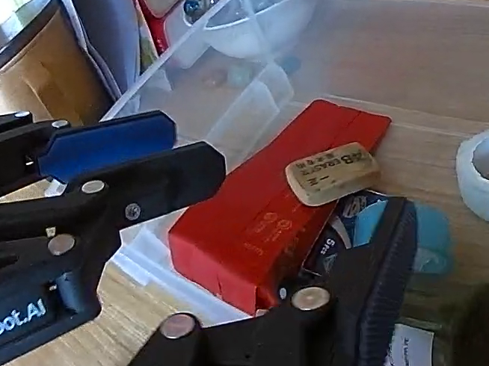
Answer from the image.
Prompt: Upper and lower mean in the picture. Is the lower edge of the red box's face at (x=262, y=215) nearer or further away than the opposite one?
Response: Nearer

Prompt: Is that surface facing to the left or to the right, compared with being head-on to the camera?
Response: Left

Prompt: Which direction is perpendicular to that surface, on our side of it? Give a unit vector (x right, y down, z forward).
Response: [-0.24, -0.75, -0.61]

